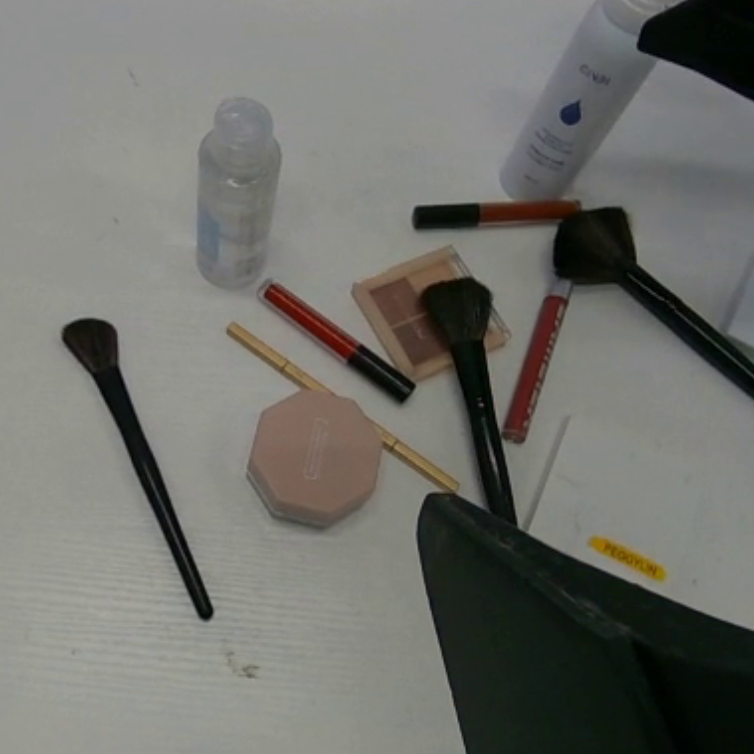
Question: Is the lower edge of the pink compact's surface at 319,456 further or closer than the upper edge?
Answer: Closer.

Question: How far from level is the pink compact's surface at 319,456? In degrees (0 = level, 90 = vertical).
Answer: 2 degrees.

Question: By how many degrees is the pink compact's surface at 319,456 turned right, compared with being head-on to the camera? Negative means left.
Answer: 8

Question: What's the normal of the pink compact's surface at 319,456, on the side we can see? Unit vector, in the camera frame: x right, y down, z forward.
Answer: [0.20, -0.39, -0.90]

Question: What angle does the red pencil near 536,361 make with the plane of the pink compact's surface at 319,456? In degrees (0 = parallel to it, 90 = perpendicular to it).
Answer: 1 degree.

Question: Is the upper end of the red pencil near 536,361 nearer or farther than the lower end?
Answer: Farther.

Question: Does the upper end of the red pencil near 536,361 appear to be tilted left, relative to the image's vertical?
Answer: No.

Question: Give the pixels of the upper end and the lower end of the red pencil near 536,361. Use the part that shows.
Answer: 562,279 and 511,440

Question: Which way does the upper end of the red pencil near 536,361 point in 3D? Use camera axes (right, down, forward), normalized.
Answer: [0.32, -0.83, 0.45]

